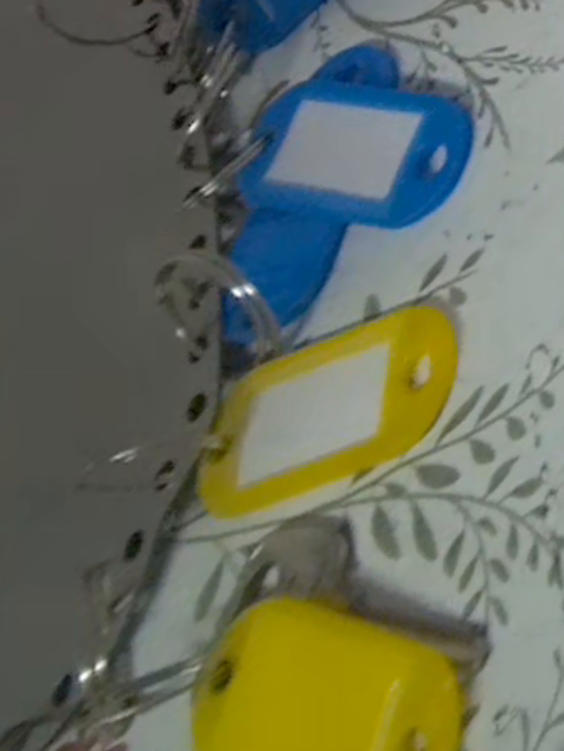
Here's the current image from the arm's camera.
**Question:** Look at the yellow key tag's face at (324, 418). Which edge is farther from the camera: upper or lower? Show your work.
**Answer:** Normal (right, down, forward): [-0.82, -0.13, -0.56]
Result: upper

